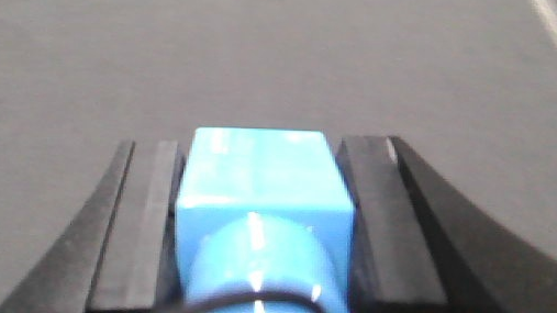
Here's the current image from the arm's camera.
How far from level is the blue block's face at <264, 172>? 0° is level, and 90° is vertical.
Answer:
19°
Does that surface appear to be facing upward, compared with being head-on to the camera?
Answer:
Yes
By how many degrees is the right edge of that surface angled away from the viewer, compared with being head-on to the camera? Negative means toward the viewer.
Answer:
3
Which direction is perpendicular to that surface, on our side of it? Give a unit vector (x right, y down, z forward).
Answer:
x=0.04, y=-0.86, z=-0.52
